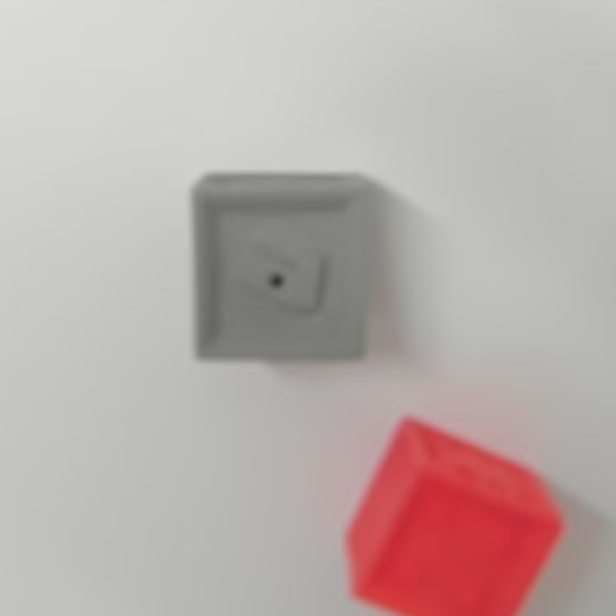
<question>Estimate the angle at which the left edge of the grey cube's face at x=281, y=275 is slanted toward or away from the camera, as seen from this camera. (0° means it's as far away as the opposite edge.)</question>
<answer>1 deg toward the camera.</answer>
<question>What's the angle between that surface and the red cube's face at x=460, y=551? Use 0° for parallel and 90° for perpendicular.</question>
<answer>3 deg.</answer>
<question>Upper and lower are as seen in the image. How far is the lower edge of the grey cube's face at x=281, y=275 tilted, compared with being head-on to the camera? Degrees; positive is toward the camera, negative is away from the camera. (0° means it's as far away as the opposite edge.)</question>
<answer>-9</answer>
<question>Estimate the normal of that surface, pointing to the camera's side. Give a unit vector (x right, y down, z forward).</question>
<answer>[0.05, 0.19, -0.98]</answer>
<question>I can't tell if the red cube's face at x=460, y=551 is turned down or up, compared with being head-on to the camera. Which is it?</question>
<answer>Down.</answer>
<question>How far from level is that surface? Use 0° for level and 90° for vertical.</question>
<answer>1 deg.</answer>
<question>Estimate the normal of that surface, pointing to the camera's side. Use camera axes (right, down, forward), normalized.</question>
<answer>[0.02, 0.14, -0.99]</answer>
